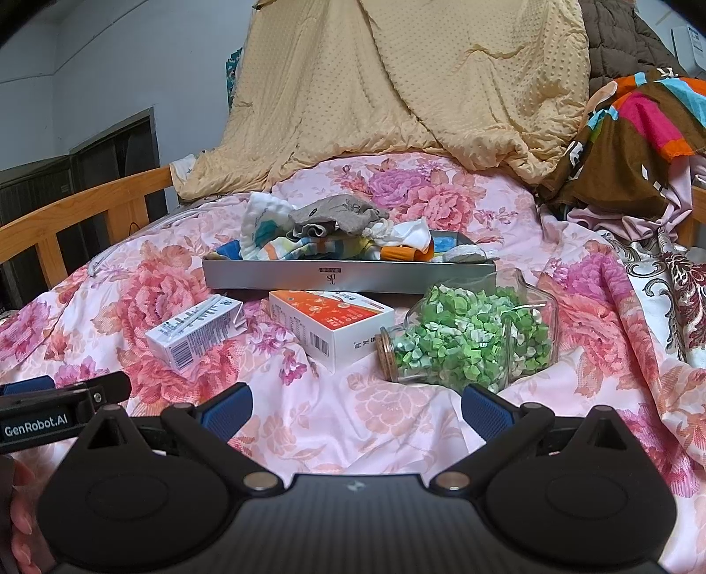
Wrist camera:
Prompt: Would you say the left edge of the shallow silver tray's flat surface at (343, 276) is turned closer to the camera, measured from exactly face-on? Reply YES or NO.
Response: NO

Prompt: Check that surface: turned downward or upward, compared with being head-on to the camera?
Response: Downward.

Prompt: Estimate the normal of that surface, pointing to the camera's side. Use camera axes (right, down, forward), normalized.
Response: x=-0.13, y=0.50, z=-0.86

